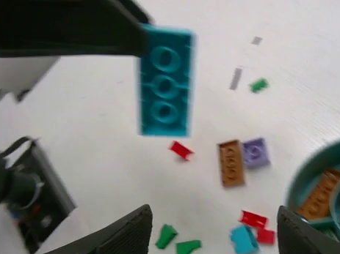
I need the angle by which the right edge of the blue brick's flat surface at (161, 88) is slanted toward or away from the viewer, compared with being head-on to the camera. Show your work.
Normal (right, down, forward): [0.05, 0.37, -0.93]
Result: away from the viewer by 1°

